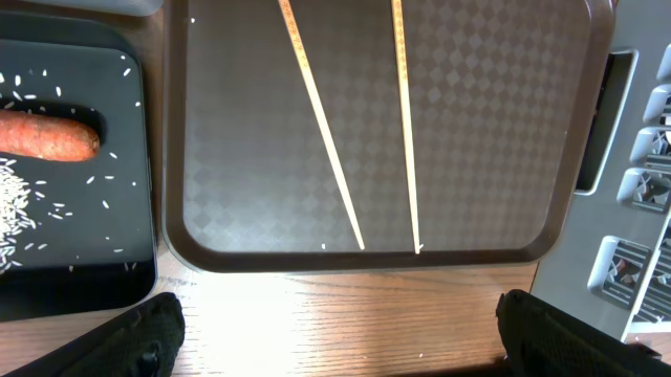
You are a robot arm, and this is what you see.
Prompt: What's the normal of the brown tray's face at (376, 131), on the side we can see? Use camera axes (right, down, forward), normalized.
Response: [0.29, 0.22, -0.93]

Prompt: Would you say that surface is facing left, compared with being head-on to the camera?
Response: No

